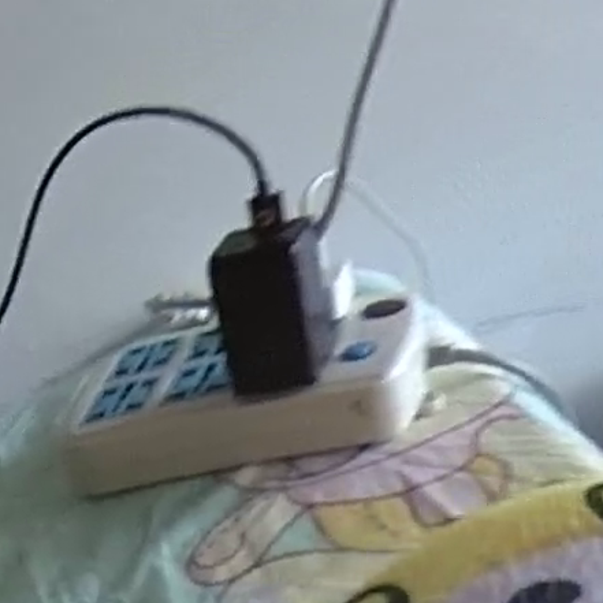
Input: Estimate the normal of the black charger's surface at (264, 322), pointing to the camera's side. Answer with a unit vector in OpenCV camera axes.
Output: (-0.12, 0.36, -0.92)
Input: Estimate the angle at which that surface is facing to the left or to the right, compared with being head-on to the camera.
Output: left by 9°
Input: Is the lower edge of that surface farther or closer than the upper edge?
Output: farther
